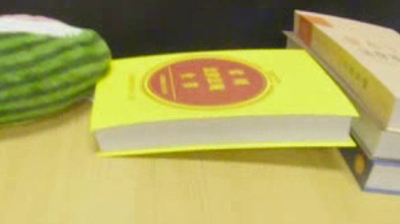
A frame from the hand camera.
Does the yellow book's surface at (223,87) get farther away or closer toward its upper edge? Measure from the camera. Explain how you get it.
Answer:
Normal (right, down, forward): [-0.09, -0.84, -0.54]
Result: farther away
